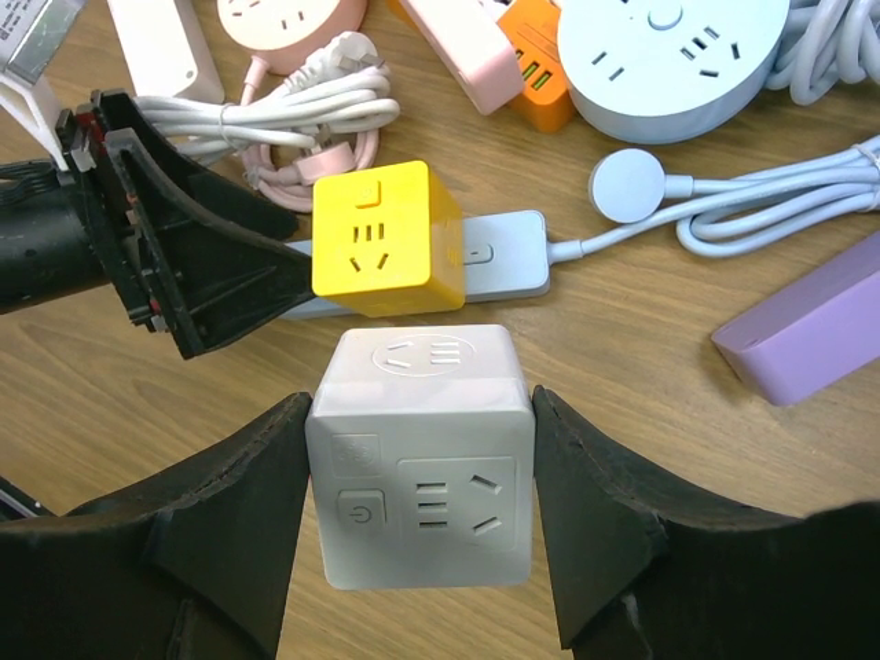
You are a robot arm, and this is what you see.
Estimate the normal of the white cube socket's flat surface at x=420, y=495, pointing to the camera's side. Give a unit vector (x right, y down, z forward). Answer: (-0.02, 0.30, -0.95)
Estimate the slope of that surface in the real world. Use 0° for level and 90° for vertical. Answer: 30 degrees
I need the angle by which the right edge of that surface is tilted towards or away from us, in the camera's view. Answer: 4 degrees towards
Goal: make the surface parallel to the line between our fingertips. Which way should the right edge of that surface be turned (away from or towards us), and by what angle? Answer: Turn it 1 degree away from us
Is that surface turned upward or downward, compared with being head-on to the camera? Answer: Down
